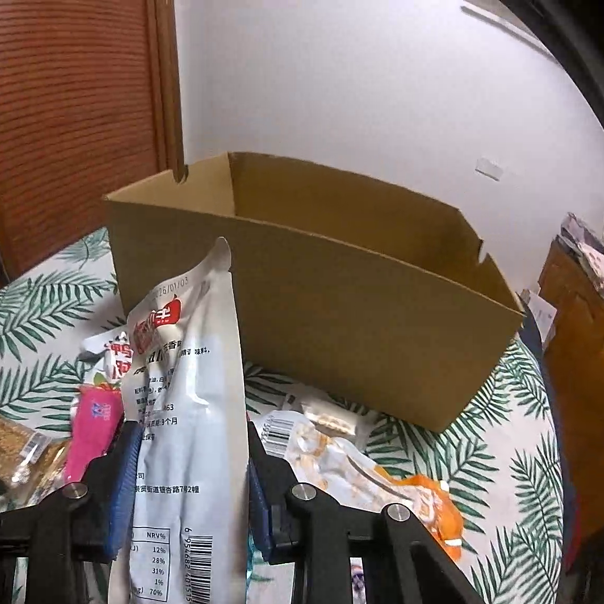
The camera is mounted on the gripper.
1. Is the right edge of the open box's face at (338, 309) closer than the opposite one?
Yes.
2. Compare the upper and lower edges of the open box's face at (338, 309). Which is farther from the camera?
Lower.
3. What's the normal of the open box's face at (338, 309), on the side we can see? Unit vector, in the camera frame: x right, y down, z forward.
(-0.26, 0.55, -0.80)
